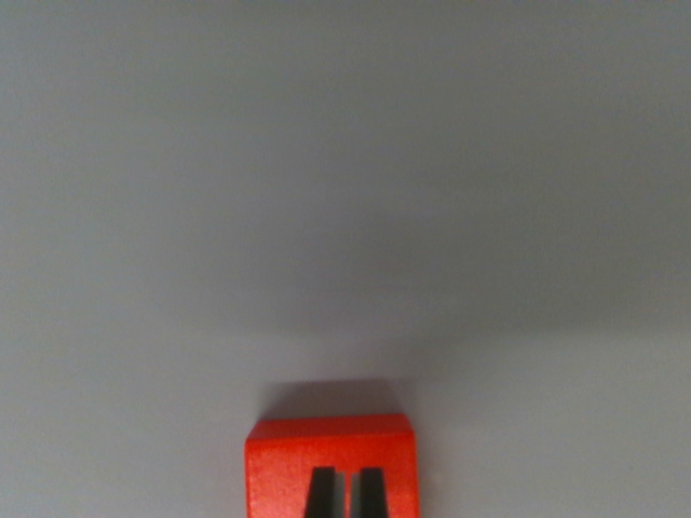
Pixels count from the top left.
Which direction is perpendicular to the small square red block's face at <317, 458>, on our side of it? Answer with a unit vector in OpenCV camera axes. x=0.03, y=-0.03, z=-1.00
